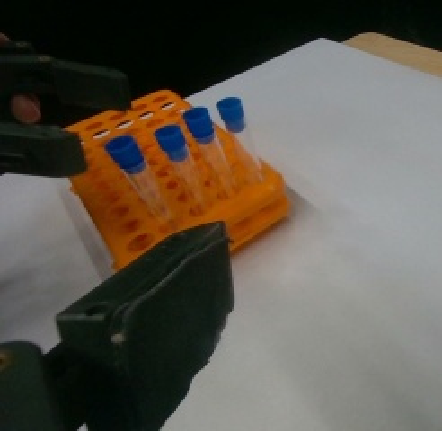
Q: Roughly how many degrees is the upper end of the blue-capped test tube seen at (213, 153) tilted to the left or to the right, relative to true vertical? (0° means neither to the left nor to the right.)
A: 0 degrees.
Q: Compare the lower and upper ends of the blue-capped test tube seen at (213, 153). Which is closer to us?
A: Upper.
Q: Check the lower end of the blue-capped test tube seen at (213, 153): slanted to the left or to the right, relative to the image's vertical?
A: Right.
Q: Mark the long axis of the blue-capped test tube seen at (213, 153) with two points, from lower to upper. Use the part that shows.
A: (234, 195) and (191, 108)
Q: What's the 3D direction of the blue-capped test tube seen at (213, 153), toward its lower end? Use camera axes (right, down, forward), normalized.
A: (0.33, 0.64, 0.69)
